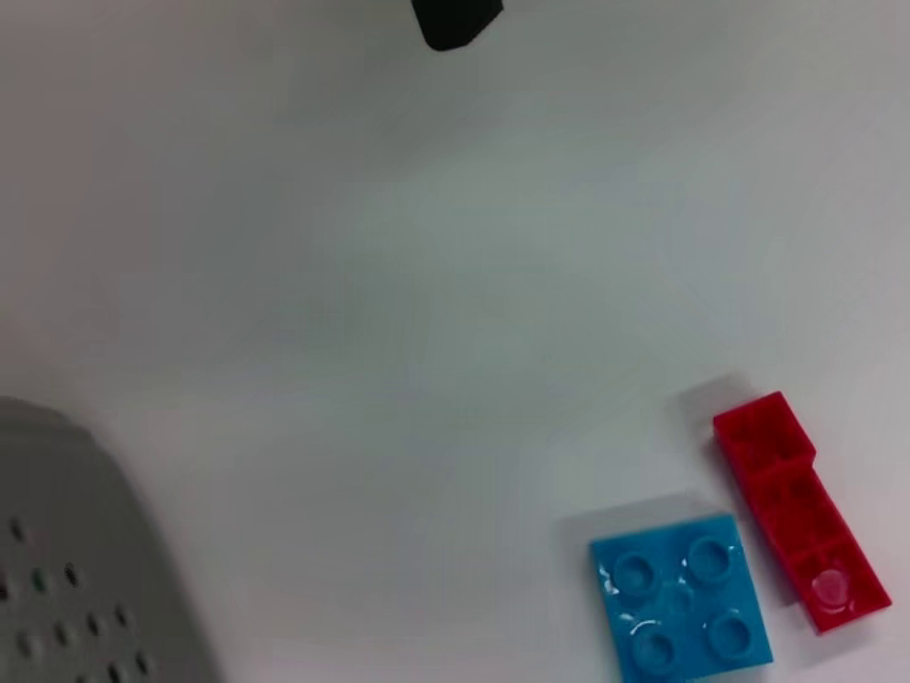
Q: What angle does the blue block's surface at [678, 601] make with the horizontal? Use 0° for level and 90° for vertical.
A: 1°
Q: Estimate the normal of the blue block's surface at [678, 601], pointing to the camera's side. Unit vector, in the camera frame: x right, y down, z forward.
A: [-0.15, -0.16, -0.98]
